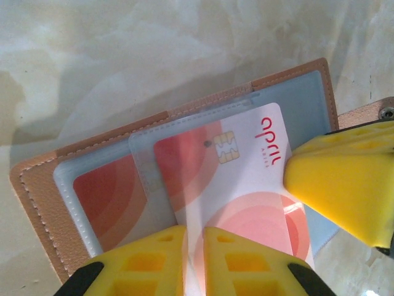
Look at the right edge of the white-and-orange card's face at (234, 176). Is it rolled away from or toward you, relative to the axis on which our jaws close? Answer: Away from me
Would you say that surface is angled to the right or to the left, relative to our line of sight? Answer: To the right
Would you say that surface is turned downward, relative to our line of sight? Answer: Yes
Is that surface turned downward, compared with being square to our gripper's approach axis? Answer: No
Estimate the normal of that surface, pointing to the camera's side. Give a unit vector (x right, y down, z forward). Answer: x=0.27, y=0.10, z=-0.96
